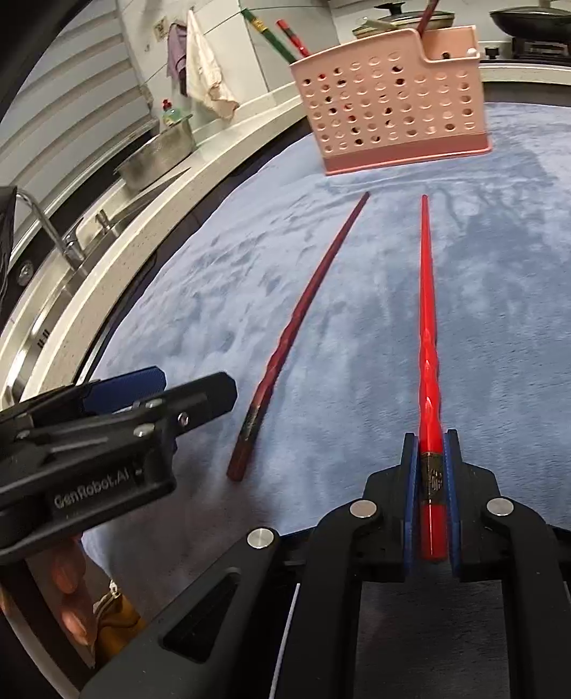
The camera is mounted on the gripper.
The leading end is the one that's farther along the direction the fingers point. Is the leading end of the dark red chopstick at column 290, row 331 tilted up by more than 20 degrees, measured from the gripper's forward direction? Yes
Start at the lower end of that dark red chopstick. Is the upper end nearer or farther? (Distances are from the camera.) Farther
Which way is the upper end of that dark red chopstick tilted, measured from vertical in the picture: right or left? Right
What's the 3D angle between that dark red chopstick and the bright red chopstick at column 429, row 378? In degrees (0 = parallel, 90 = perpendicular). 12 degrees
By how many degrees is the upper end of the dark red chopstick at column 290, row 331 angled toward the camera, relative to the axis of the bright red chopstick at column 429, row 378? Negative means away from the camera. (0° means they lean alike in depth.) 10
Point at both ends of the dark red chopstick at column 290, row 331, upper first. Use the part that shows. column 368, row 192 and column 233, row 480
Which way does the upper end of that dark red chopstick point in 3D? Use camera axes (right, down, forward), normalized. (0.38, -0.82, 0.43)
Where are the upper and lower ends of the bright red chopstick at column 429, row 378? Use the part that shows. column 424, row 195 and column 434, row 561
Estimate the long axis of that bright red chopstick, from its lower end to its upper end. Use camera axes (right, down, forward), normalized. (0.24, -0.78, 0.58)
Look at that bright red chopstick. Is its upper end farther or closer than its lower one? Farther
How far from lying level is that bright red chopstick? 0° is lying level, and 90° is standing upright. 3 degrees
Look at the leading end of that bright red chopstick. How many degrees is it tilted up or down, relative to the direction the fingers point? 38 degrees up
